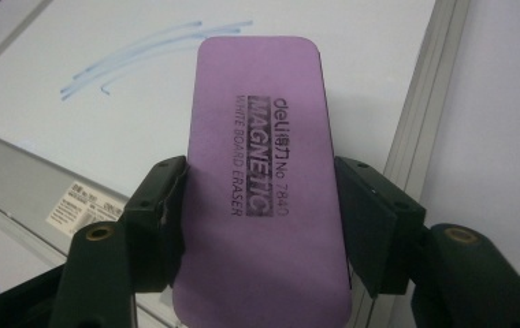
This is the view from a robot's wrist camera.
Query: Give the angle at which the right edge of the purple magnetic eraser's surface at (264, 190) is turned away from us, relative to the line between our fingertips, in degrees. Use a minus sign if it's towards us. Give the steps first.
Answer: Normal (right, down, forward): (0.04, -0.38, -0.93)
Line between the fingertips: (0.99, 0.01, 0.11)
Result: -4
